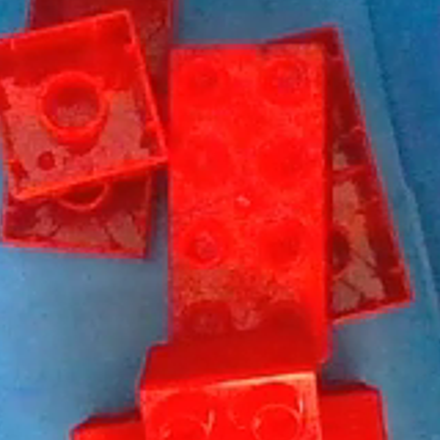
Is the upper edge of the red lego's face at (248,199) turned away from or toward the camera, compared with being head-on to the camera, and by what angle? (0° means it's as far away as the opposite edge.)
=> Away from the camera by 6 degrees.
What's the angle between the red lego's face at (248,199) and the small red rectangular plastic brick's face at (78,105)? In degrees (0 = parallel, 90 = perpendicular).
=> 10 degrees.
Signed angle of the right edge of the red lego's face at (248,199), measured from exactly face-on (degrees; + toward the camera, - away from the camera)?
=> 4
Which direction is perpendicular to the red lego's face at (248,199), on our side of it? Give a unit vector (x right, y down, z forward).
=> (-0.09, -0.09, -0.99)
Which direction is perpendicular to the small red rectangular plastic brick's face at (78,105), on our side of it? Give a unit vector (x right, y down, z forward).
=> (0.02, 0.05, -1.00)
